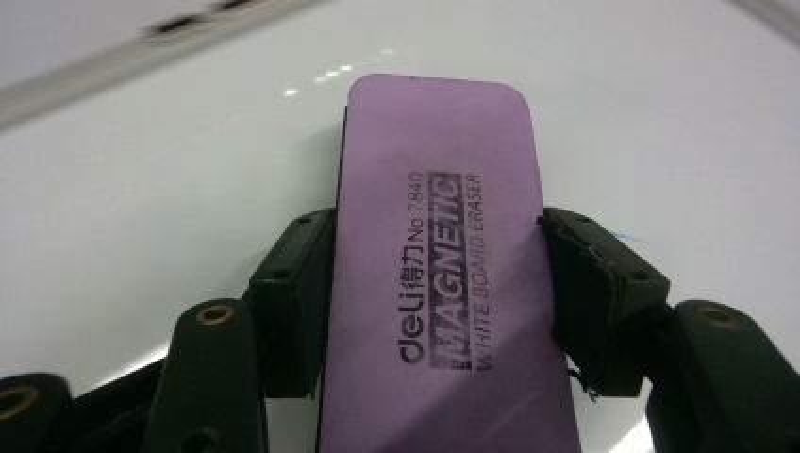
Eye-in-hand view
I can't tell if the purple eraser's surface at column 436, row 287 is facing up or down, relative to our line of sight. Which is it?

Up.

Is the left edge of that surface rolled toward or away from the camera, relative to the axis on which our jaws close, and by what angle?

6 degrees toward.

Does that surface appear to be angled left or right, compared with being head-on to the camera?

Right.

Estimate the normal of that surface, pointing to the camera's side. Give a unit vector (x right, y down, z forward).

(0.10, -0.40, -0.91)

